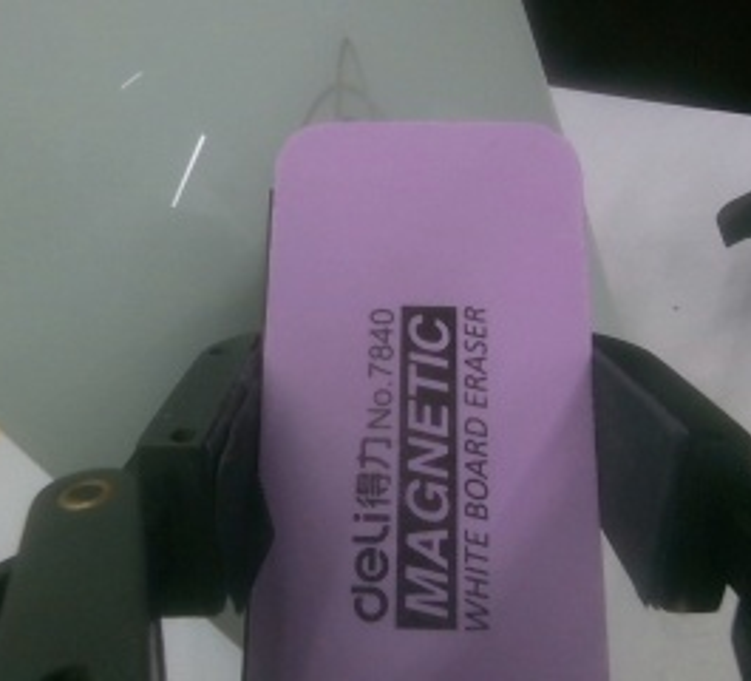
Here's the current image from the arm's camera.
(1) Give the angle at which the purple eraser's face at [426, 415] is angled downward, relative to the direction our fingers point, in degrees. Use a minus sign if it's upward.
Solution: -29
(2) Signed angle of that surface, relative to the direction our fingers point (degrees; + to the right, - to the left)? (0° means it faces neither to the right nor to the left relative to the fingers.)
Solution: 1
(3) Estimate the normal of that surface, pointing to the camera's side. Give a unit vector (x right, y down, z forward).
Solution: x=0.04, y=-0.20, z=-0.98
